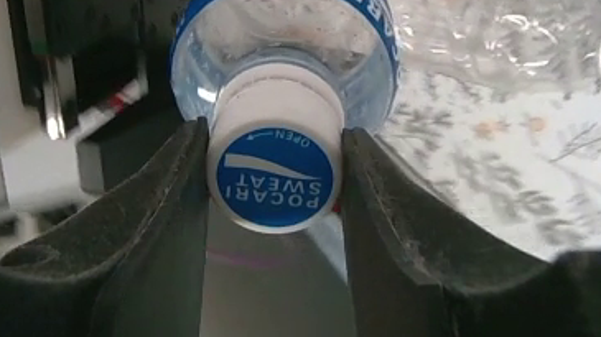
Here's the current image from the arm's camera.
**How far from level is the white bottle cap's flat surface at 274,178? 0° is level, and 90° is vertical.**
59 degrees

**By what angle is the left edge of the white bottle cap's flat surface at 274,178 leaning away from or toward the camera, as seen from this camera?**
toward the camera by 1 degree

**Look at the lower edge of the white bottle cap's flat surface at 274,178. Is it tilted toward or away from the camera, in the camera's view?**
away from the camera

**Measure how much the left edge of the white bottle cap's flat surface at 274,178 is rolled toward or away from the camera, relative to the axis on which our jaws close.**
toward the camera by 2 degrees

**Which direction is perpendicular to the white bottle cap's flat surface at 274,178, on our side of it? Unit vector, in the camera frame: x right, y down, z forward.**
x=0.05, y=0.46, z=-0.89

